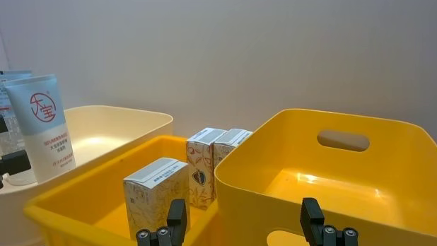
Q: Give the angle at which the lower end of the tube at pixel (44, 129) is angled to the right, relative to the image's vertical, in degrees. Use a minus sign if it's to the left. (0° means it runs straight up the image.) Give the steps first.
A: Ends: lower (57, 178); upper (31, 76)
Result: 14
